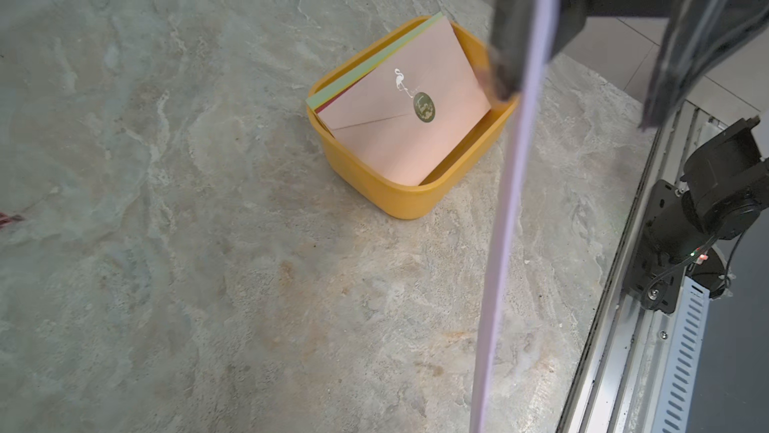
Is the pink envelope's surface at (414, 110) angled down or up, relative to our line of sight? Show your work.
Normal (right, down, forward): x=0.41, y=-0.18, z=-0.89
Result: Up
